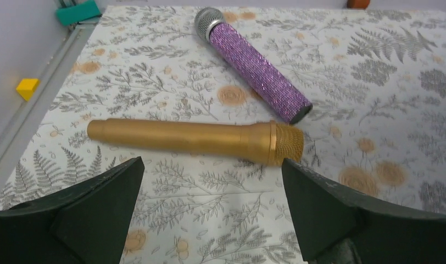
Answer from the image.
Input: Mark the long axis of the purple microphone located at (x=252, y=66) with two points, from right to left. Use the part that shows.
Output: (x=303, y=117) and (x=197, y=13)
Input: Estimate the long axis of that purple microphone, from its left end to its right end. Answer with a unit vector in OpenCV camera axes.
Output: (0.54, 0.71, -0.45)
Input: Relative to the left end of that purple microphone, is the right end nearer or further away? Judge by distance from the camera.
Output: Nearer.
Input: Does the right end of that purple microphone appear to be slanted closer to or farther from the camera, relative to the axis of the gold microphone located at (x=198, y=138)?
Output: Closer to the camera.
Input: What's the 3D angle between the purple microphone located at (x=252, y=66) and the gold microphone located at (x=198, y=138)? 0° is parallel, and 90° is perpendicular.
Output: 49°.
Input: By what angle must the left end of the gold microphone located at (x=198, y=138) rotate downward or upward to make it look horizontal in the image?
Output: Turn it 5° downward.
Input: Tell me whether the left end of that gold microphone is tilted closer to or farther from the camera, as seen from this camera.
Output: Farther from the camera.
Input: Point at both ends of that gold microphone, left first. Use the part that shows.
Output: (x=87, y=129) and (x=303, y=147)
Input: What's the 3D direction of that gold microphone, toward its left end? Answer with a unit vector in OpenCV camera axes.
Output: (-0.99, -0.08, 0.15)
